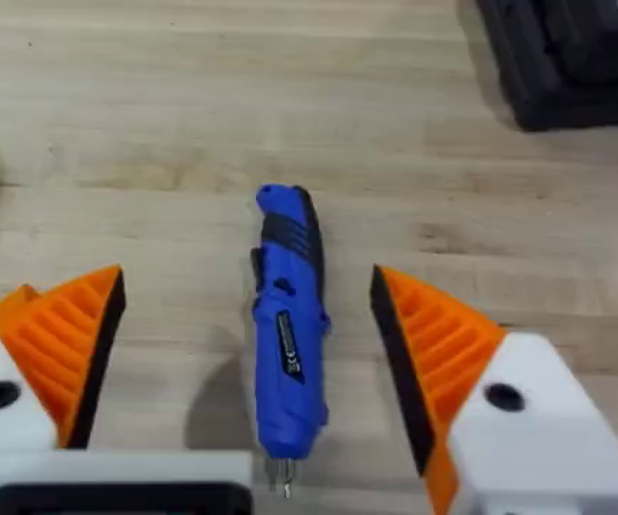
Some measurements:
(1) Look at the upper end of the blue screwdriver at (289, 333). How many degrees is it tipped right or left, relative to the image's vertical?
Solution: 0 deg
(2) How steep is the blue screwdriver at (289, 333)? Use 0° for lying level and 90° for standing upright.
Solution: 2 deg
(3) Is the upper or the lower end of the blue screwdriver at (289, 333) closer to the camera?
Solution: Lower
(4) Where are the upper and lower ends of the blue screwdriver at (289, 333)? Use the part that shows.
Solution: (288, 184) and (290, 497)
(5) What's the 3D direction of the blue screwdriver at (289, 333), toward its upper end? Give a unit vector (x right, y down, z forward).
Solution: x=-0.02, y=-0.92, z=0.39
